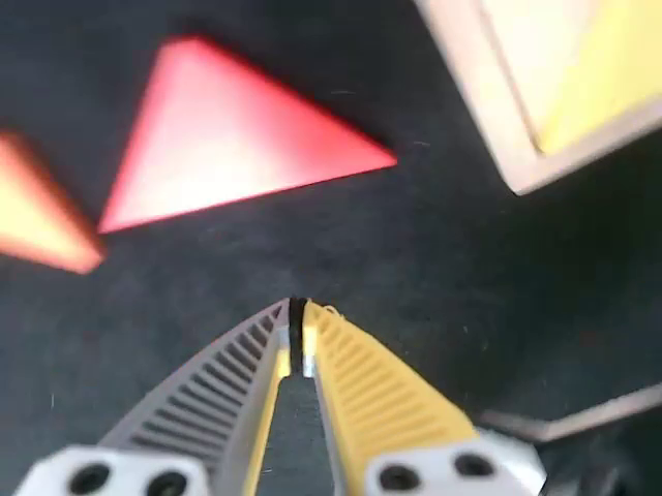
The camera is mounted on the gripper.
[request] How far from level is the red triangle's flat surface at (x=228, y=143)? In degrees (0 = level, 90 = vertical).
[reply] 1°
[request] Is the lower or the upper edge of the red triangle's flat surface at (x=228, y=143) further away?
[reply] Lower
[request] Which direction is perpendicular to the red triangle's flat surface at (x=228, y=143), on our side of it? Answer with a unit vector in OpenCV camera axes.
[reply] x=0.06, y=0.57, z=-0.82
